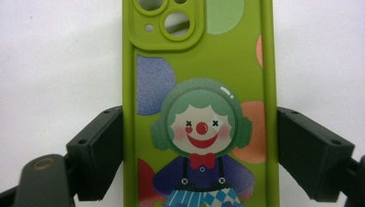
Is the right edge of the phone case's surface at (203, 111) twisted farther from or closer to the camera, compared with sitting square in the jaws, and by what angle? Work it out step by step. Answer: Normal (right, down, forward): (0.00, -0.04, -1.00)
Line between the fingertips: (1.00, 0.01, 0.00)
Result: 0°
